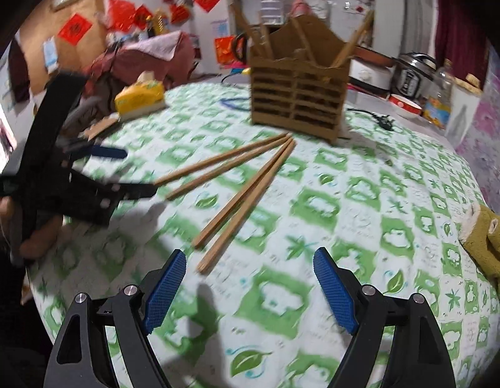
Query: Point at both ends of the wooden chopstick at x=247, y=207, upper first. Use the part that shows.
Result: x=294, y=141 and x=200, y=273
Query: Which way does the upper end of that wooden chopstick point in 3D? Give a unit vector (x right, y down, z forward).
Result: [0.47, -0.63, 0.62]
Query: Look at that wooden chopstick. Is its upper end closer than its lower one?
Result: No
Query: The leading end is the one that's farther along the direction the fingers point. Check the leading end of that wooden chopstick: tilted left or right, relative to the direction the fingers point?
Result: Right
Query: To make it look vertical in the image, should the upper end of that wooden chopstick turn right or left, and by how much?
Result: Turn it 35° left
